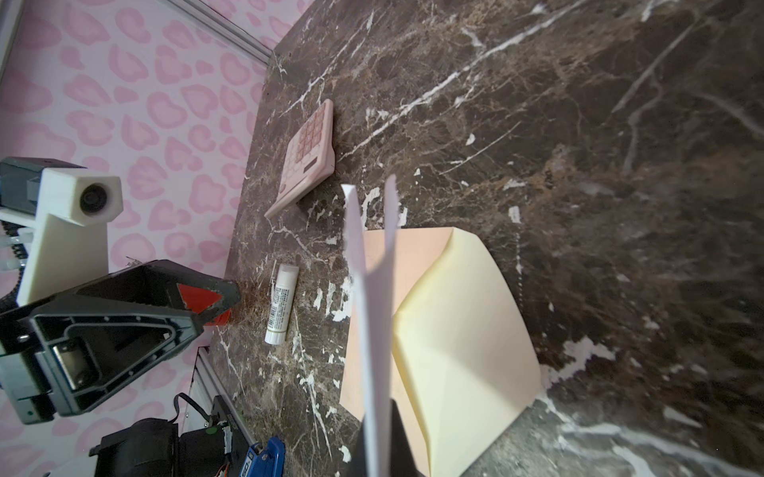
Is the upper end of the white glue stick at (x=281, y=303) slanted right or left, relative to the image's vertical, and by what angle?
right by 11 degrees

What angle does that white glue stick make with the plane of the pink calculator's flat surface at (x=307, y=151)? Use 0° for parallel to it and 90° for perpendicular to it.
8 degrees

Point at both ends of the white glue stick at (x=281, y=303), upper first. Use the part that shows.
(x=288, y=264) and (x=273, y=344)

